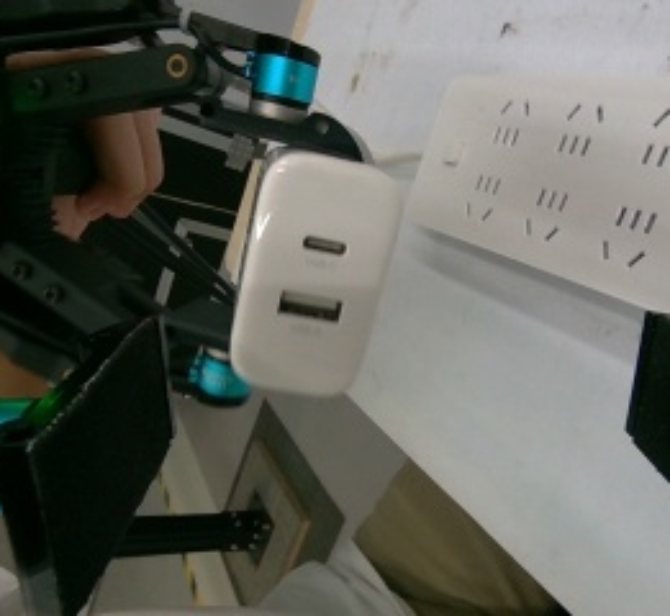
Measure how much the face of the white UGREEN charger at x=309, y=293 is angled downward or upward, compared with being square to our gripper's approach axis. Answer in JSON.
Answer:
{"direction": "down", "degrees": 1}
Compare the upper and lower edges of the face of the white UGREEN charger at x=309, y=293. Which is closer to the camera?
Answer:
Upper.
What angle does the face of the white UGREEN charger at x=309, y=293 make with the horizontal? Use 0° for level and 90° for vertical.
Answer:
64 degrees.
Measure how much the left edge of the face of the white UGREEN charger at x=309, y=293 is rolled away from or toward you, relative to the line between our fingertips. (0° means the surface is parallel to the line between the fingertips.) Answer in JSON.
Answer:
{"direction": "toward", "degrees": 1}
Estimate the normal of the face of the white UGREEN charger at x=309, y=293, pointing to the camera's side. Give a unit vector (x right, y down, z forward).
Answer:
(0.02, 0.32, -0.95)
